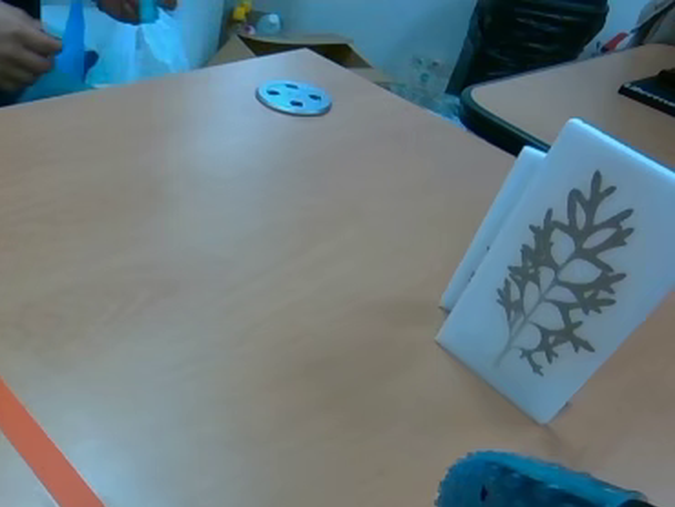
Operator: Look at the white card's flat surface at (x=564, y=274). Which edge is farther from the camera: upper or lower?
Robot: lower
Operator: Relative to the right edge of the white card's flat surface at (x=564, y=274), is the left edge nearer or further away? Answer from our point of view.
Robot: further away
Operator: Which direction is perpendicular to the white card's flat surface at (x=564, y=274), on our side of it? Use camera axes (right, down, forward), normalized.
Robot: [-0.69, 0.18, -0.71]
